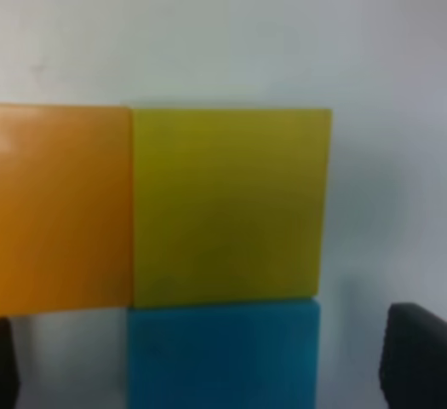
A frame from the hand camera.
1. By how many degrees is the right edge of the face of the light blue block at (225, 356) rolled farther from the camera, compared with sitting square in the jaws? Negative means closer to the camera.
9
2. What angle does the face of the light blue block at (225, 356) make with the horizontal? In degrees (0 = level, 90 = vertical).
2°
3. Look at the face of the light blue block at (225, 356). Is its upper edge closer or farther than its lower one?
closer
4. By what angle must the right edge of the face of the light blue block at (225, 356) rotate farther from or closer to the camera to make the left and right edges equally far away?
turn it closer to the camera by 17°
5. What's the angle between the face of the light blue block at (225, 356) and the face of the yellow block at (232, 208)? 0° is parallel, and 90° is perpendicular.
1°
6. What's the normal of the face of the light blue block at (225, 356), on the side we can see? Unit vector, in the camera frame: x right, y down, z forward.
[0.27, 0.16, -0.95]
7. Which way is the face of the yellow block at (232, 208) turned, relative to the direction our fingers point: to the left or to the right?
right
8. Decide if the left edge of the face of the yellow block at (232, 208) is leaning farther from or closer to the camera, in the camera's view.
closer
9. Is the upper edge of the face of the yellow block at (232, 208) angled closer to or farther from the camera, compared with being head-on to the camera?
closer
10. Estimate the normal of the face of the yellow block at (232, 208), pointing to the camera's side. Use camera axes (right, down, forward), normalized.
[0.28, 0.15, -0.95]
